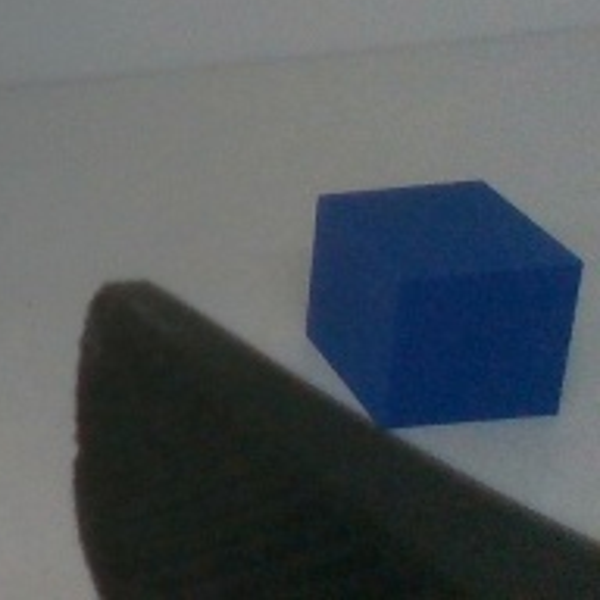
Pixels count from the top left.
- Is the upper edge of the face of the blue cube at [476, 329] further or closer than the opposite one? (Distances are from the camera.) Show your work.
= Normal (right, down, forward): x=0.38, y=0.47, z=-0.79
Result: closer
